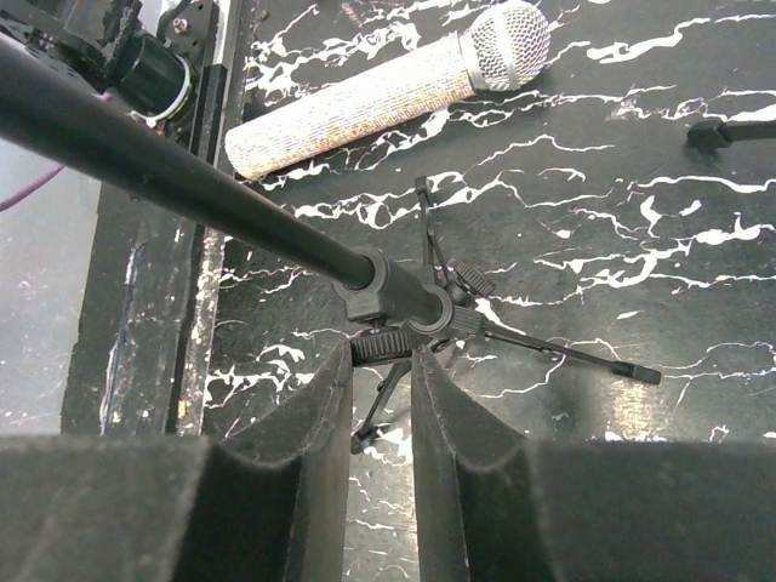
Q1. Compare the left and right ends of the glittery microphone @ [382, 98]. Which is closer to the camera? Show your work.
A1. Ends: right [549, 32]; left [230, 160]
Axis, left to right (right, down, forward): [0.90, -0.21, -0.37]
Result: right

